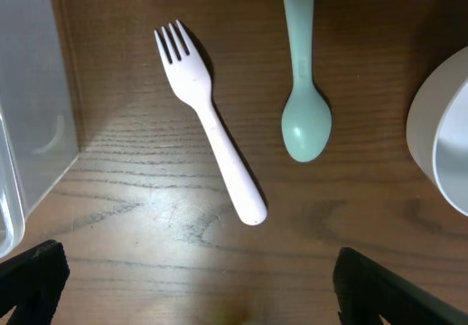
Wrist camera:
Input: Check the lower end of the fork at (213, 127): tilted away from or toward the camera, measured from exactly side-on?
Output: away from the camera
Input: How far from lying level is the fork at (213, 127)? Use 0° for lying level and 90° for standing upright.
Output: 3°
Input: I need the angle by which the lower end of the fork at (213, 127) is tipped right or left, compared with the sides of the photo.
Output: right by 25°
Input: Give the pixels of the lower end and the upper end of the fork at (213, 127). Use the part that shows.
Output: (258, 224) and (165, 24)
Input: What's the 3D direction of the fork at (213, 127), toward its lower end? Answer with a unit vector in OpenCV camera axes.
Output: x=0.38, y=0.83, z=0.41
